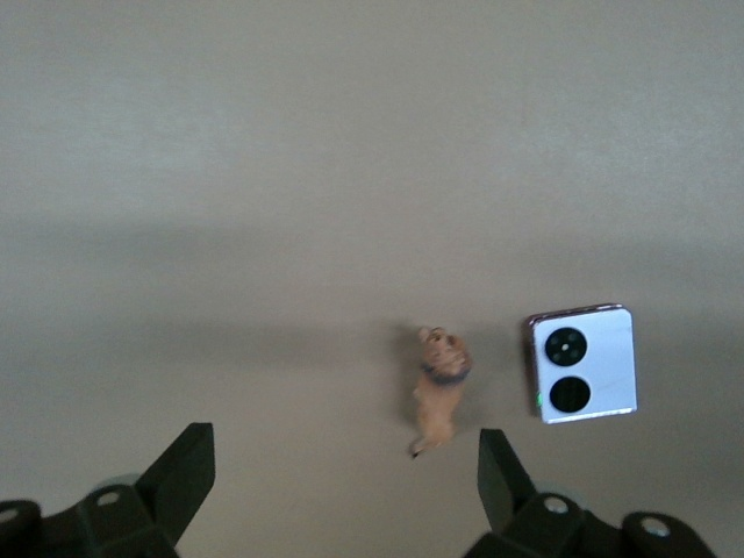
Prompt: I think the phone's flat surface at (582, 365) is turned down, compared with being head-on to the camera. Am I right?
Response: yes

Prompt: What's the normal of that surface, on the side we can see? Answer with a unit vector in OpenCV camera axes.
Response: (-0.03, 0.17, -0.99)

